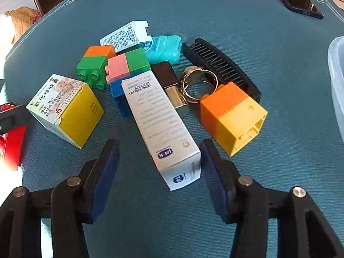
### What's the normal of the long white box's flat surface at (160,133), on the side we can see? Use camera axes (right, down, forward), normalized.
[-0.12, -0.51, -0.85]

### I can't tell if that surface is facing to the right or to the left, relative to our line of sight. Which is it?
left

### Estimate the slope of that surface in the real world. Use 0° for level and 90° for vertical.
0°

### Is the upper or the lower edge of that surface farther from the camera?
upper

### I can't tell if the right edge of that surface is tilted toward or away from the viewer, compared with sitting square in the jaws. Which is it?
toward

